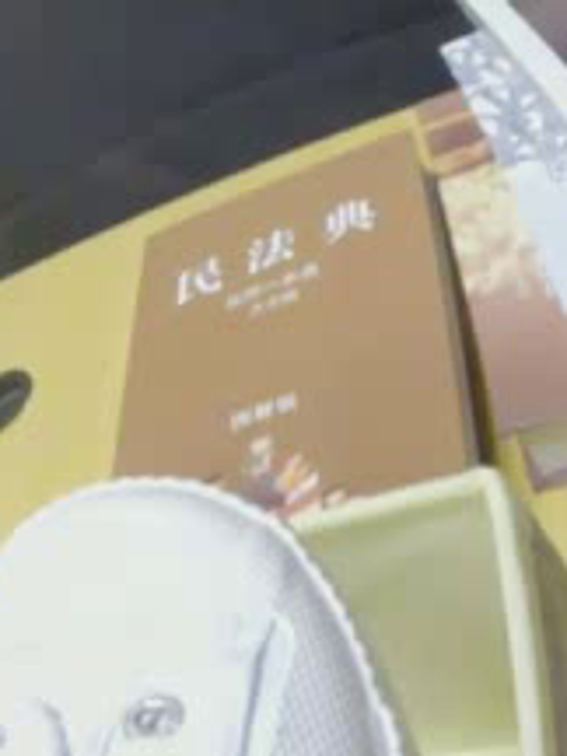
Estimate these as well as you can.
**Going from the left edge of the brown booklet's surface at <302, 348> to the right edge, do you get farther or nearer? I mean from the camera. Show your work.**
Normal (right, down, forward): x=-0.51, y=-0.60, z=-0.61
Result: nearer

